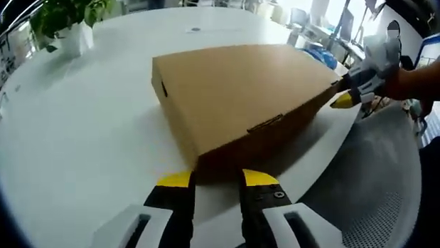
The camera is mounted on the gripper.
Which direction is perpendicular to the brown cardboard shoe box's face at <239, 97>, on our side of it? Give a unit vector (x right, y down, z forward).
x=0.12, y=-0.60, z=-0.79

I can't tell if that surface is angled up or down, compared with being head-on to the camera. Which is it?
Up

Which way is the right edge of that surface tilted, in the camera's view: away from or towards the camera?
Away

